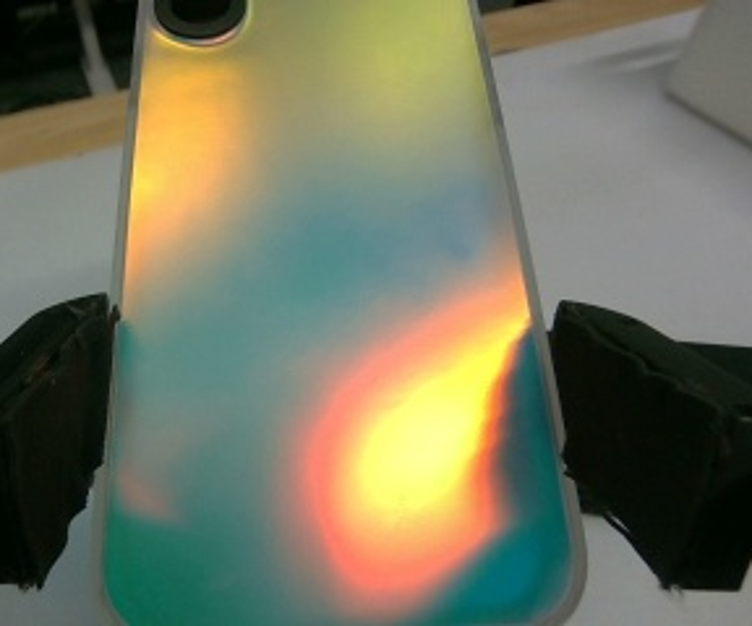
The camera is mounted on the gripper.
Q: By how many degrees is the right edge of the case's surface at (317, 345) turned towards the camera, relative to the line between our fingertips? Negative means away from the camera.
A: 2
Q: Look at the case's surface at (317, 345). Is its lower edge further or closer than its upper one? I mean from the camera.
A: closer
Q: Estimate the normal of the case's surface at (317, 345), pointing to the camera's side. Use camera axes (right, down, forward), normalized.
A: [0.13, -0.20, -0.97]
